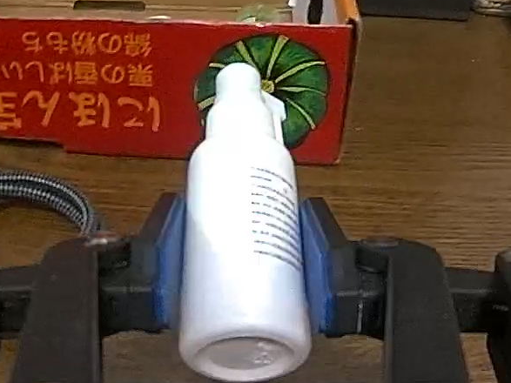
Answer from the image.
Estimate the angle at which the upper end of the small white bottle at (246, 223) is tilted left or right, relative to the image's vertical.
Right by 1 deg.
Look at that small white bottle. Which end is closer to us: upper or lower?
Lower.
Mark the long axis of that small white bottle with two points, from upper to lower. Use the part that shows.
(248, 63) and (242, 381)
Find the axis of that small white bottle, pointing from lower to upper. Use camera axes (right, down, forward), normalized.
(0.00, -0.64, 0.77)
